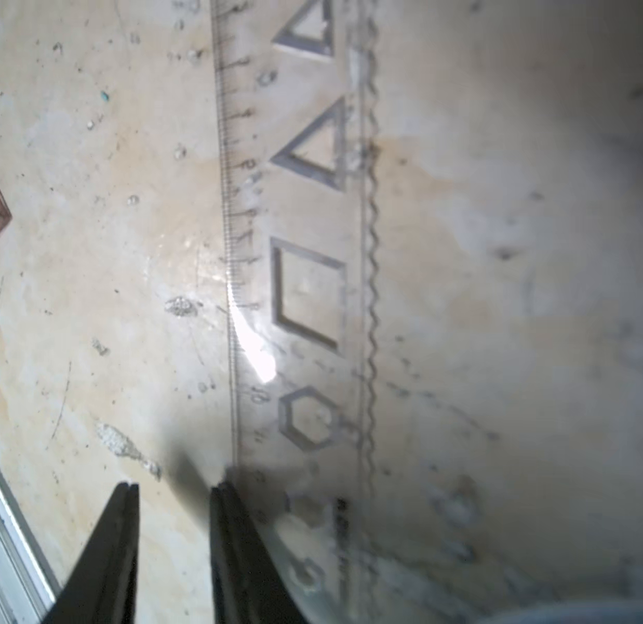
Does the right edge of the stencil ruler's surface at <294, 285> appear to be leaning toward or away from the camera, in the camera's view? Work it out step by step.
Normal (right, down, forward): [-0.14, 0.18, -0.97]
Result: Toward the camera.

